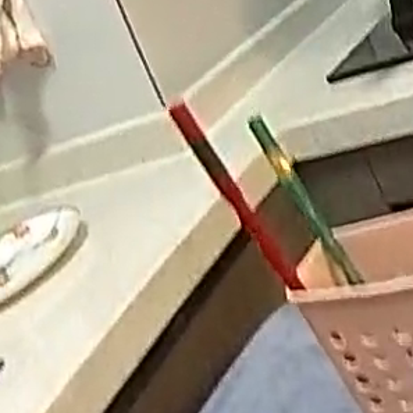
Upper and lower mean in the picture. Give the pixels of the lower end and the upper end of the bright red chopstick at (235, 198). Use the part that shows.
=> (300, 291) and (173, 103)
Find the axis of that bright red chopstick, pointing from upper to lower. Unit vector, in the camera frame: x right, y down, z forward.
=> x=0.56, y=0.78, z=0.30
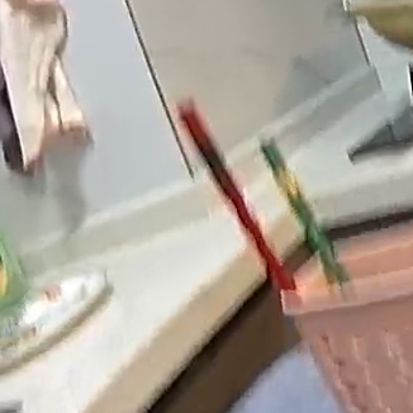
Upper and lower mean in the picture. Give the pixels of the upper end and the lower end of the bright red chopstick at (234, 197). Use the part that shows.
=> (182, 103) and (289, 291)
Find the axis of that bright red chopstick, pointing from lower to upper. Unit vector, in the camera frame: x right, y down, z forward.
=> x=-0.52, y=-0.84, z=-0.17
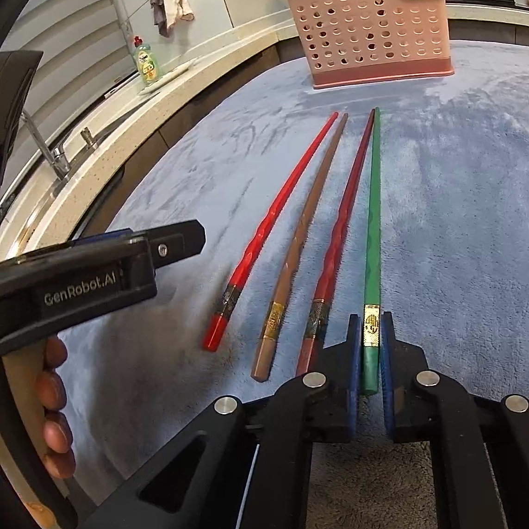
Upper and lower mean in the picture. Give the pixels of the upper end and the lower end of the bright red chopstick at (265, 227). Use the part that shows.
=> (337, 112) and (207, 350)
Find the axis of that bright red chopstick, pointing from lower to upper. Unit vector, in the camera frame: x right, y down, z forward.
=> x=0.40, y=-0.82, z=0.41
